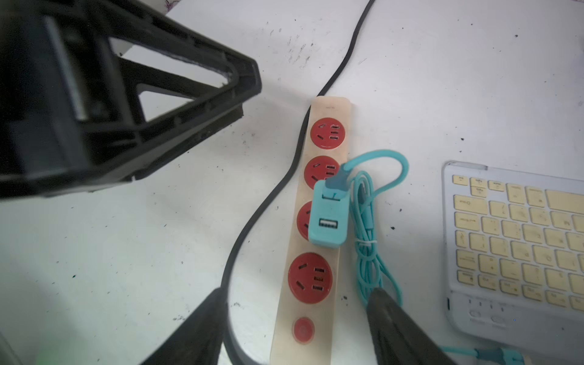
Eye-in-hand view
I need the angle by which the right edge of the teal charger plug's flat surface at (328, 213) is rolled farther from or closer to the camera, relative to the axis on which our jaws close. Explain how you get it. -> Normal (right, down, forward): [-0.08, -0.38, -0.92]
Line between the fingertips: [1.00, 0.01, -0.01]
Result: closer to the camera by 4 deg
